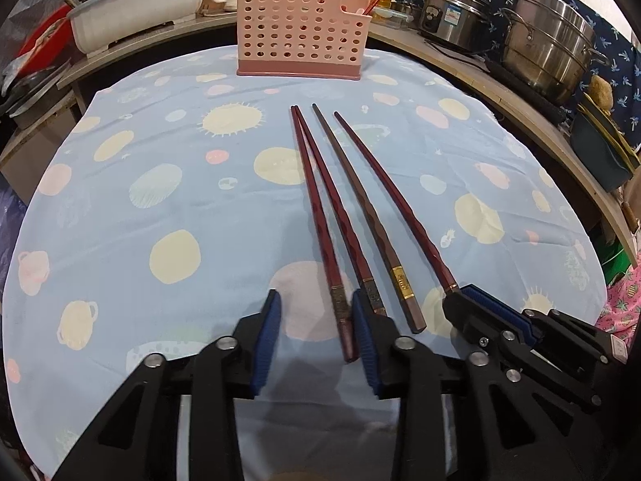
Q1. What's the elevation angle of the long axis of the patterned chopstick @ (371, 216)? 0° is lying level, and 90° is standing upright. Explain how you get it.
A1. Ends: upper (312, 103); lower (420, 332)
Axis, lower to upper (right, down, forward): (-0.25, -0.82, 0.52)
Up: (0.11, -0.54, -0.83)
Result: 1 deg

